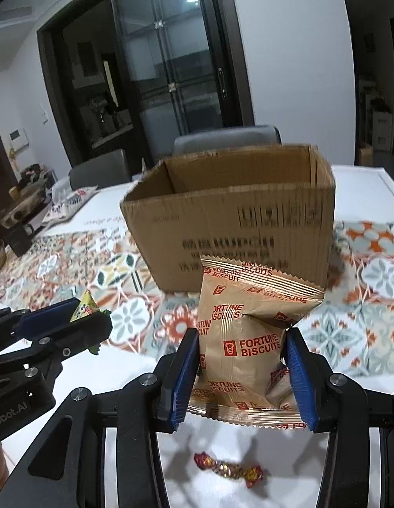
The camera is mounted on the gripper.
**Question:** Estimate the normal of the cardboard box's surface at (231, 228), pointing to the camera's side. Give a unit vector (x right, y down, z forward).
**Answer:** (-0.25, 0.67, -0.70)

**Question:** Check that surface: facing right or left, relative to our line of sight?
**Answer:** left

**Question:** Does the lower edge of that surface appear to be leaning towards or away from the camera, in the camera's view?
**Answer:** away from the camera

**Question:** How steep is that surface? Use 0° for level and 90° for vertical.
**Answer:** 90°

